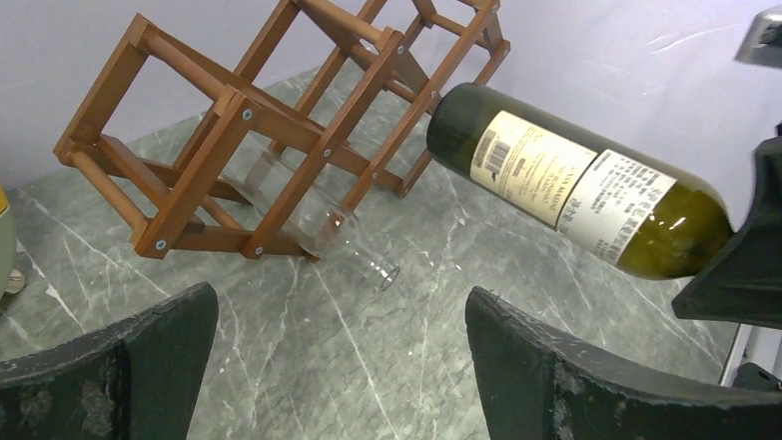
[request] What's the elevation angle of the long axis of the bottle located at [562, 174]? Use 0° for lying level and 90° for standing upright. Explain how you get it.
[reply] Ends: left [438, 105]; right [711, 258]
Axis, right to left (right, down, forward): (-0.68, -0.54, 0.50)
Up: (0.18, -0.67, -0.72)
Result: 7°
